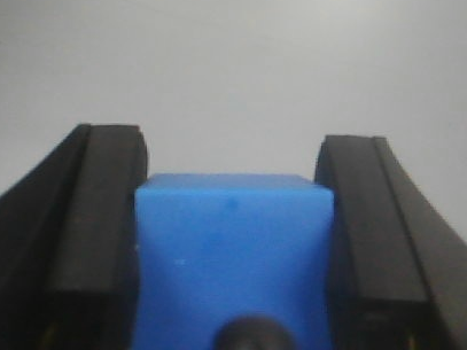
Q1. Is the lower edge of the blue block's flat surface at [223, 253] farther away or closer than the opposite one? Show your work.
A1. Normal (right, down, forward): (-0.03, 0.12, -0.99)
Result: Farther away.

